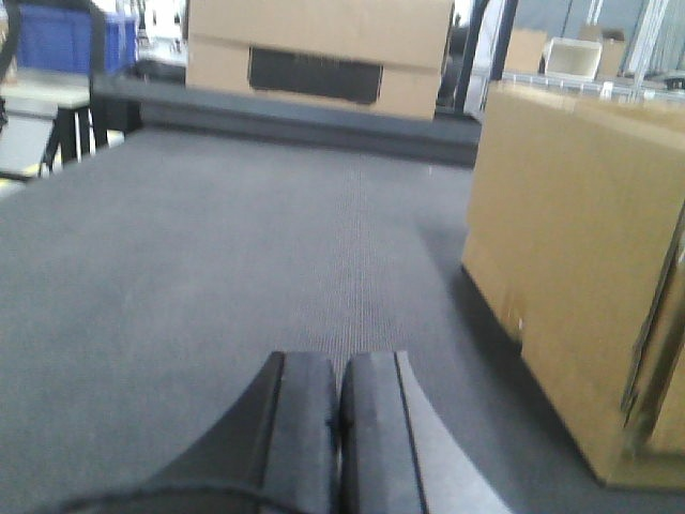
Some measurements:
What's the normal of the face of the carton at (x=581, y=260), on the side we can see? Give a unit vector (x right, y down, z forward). (-1.00, -0.02, -0.06)
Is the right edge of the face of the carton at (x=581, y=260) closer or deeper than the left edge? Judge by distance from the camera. closer
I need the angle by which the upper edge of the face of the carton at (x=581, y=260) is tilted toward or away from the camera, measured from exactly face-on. away from the camera by 1°
